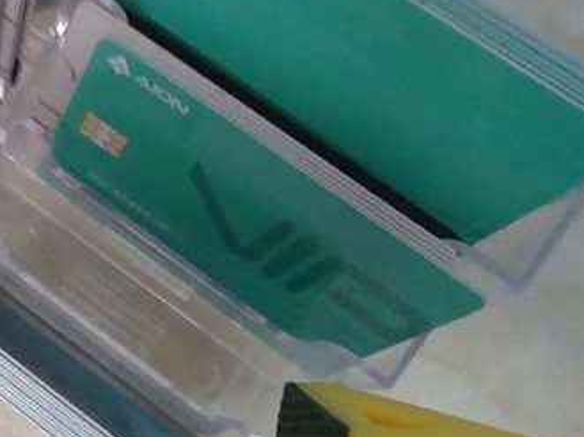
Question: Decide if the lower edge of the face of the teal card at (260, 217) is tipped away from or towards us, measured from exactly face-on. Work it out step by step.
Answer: Normal (right, down, forward): x=-0.33, y=0.67, z=-0.67
Result: Away.

